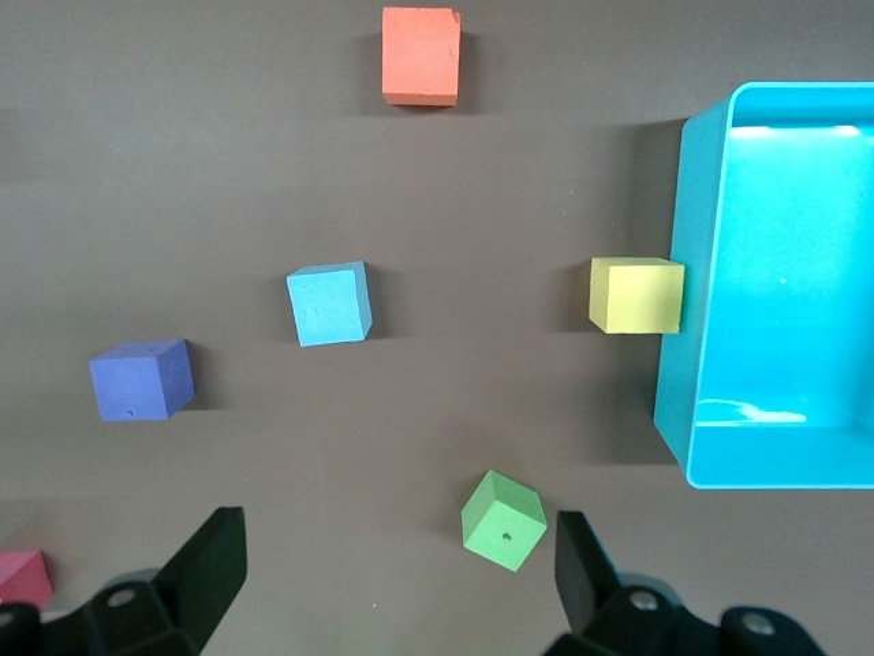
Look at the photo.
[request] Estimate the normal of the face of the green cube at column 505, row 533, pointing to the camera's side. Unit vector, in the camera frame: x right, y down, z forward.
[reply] [-0.05, 0.27, -0.96]
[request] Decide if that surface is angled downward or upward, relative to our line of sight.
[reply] down
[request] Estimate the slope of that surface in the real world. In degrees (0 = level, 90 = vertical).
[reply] 3 degrees
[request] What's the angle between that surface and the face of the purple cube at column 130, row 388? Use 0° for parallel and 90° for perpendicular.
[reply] 4 degrees
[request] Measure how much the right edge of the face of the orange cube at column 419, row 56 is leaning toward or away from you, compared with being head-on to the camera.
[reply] toward by 2 degrees
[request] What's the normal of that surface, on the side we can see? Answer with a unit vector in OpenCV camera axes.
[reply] [-0.01, 0.32, -0.95]
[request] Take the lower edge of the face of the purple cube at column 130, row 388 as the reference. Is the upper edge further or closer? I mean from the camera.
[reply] closer
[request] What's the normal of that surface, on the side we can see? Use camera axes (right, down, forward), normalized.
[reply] [0.02, 0.26, -0.96]
